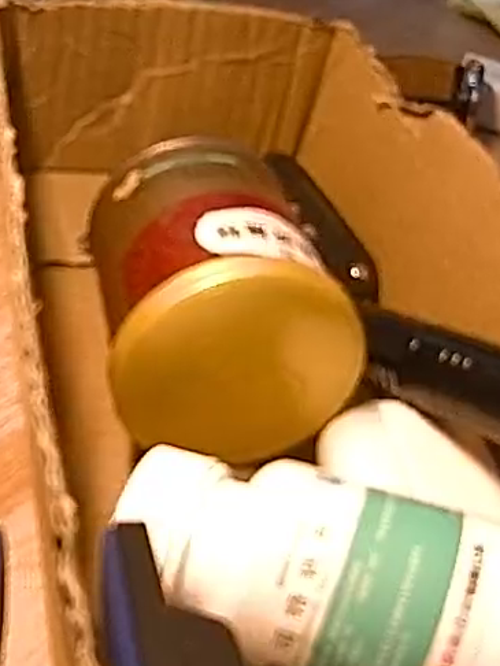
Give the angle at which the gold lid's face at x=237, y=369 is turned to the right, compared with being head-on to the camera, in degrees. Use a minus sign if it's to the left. 13
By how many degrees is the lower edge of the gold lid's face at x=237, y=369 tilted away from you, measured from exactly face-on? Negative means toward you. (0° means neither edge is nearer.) 32
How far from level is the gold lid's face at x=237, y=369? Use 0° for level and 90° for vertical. 77°.
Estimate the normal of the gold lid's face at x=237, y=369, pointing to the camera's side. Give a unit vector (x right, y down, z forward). (0.21, 0.48, -0.85)
